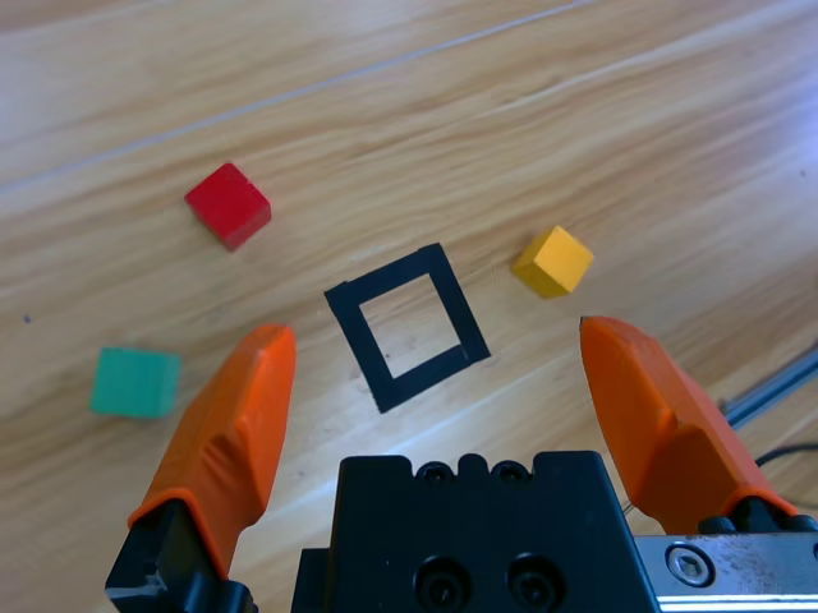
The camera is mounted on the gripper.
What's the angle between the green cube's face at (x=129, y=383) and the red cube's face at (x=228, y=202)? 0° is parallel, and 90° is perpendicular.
5 degrees
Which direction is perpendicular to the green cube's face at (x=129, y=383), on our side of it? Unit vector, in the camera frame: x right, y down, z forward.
(0.24, -0.12, -0.96)
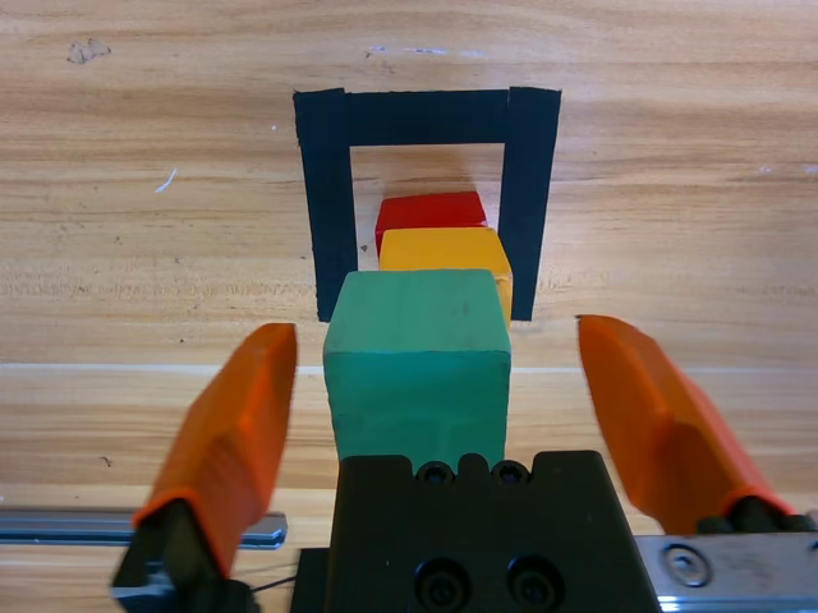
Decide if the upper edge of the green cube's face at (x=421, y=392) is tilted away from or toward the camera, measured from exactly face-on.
Toward
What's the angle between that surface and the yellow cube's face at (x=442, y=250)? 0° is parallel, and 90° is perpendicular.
85 degrees
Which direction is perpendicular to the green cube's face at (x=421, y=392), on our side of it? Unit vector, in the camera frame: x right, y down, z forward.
(0.00, 0.47, -0.89)
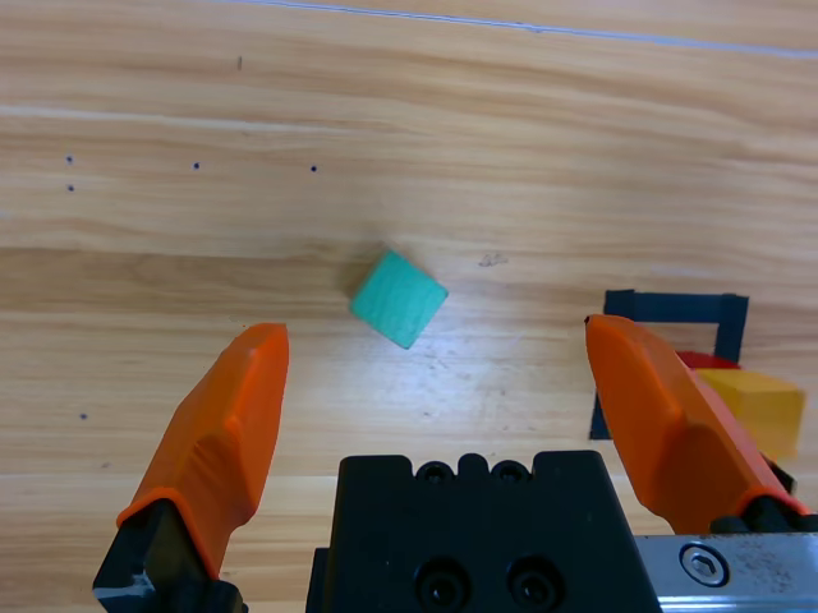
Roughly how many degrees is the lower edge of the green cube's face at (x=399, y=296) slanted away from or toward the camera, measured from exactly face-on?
6 degrees away
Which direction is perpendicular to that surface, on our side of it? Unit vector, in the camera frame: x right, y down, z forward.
(0.08, 0.13, -0.99)
